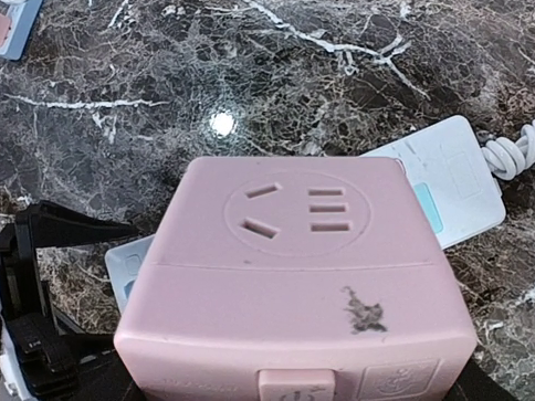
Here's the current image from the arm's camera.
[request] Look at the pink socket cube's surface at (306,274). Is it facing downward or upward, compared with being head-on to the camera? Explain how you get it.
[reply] Normal (right, down, forward): (-0.03, -0.80, -0.59)
Result: up
